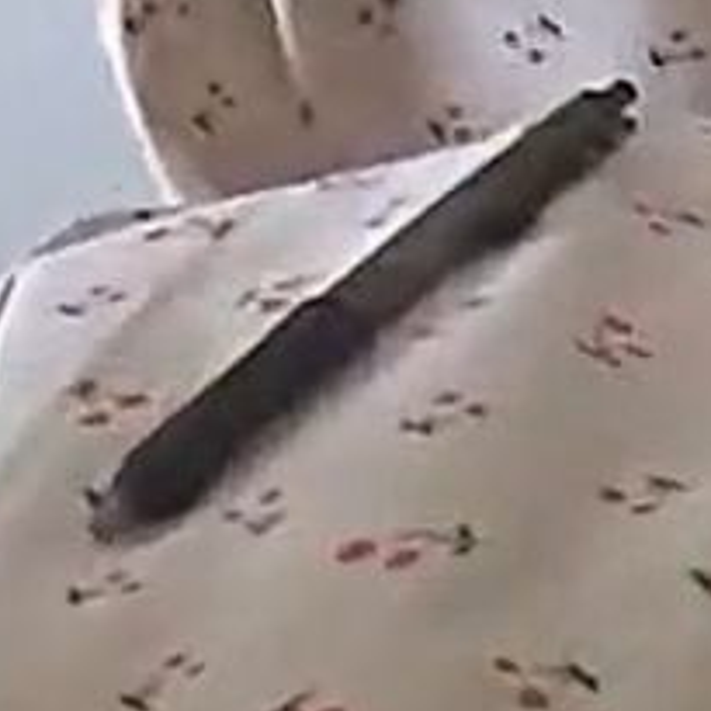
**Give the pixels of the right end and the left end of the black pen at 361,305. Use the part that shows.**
637,93 and 99,533

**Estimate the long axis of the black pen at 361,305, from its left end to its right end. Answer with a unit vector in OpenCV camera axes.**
[0.60, -0.53, 0.60]

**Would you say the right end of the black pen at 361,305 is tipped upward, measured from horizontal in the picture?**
yep

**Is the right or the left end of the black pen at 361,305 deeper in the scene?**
right

